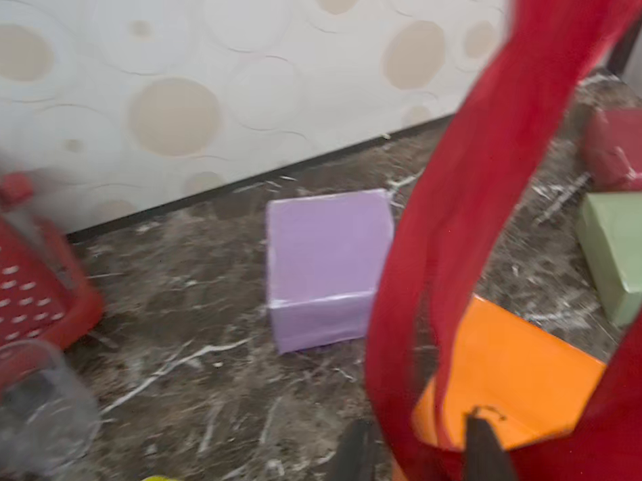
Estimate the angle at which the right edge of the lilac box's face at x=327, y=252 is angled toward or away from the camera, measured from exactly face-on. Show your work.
Normal (right, down, forward): x=-0.12, y=-0.60, z=-0.79
Result: 8° toward the camera

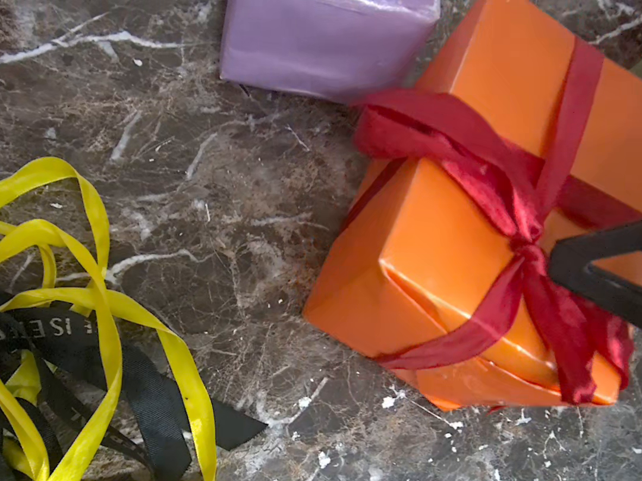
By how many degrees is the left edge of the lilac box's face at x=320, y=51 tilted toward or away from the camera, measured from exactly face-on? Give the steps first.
Normal (right, down, forward): x=-0.02, y=0.90, z=-0.44
Result: 0°

